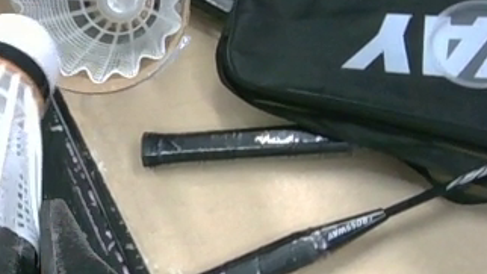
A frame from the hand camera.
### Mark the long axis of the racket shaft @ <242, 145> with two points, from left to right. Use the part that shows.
<140, 149> and <352, 140>

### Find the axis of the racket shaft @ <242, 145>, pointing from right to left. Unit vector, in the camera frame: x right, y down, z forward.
x=-0.99, y=0.05, z=0.12

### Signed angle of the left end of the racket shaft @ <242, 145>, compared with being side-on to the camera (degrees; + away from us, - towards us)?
7

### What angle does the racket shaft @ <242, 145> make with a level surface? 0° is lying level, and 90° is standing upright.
0 degrees

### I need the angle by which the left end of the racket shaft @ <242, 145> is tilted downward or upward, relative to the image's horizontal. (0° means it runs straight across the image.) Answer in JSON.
{"direction": "down", "degrees": 3}

